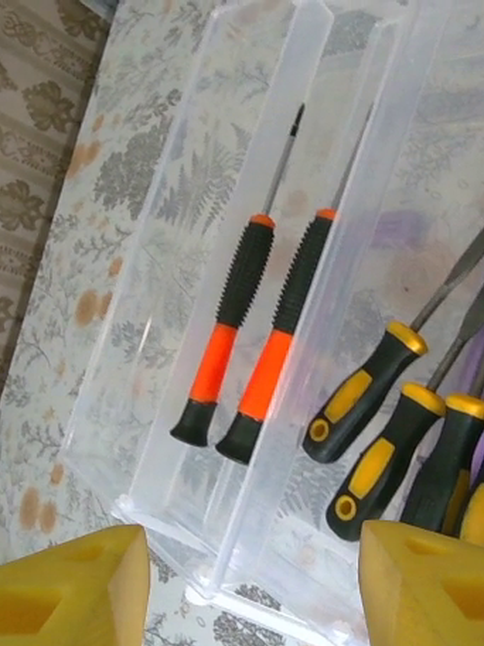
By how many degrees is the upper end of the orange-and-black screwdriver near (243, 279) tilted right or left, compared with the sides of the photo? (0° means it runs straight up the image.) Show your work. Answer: Ends: upper (302, 105); lower (187, 443)
Result: Right by 19 degrees.
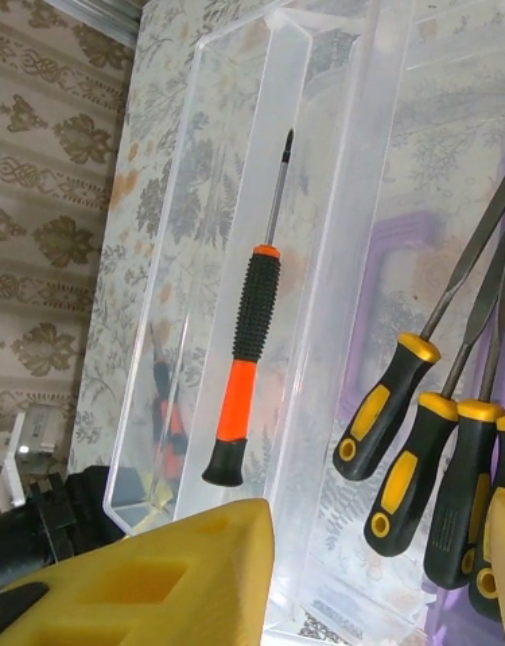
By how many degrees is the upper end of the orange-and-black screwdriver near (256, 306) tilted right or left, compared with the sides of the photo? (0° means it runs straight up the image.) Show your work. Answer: Ends: upper (291, 129); lower (222, 485)
Result: Right by 11 degrees.
